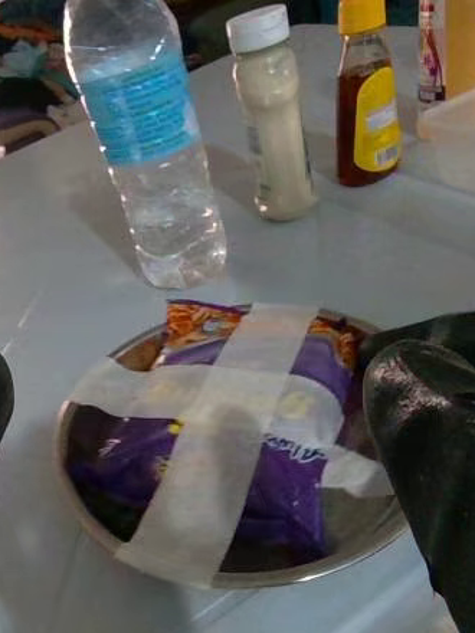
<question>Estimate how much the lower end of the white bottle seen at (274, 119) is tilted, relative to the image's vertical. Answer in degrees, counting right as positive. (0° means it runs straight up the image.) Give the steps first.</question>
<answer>Ends: lower (291, 219); upper (255, 9)
Result: 10</answer>
